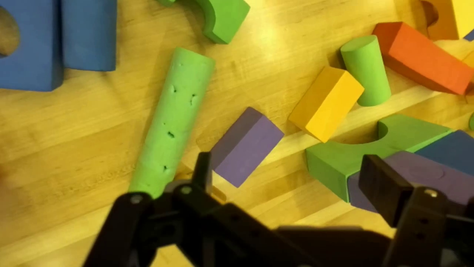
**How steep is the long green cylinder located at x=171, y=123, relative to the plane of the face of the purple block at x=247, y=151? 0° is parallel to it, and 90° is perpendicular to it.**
0 deg

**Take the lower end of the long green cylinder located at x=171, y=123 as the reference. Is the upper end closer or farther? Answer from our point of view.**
Closer

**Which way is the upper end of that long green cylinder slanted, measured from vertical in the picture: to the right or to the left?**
Right

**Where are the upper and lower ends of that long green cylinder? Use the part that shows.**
x=198, y=53 and x=144, y=195

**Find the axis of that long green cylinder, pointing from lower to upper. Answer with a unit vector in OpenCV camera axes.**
(0.38, -0.91, -0.17)

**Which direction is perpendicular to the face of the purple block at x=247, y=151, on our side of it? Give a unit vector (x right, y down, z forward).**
(0.24, 0.26, -0.93)

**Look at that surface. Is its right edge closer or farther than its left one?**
Farther

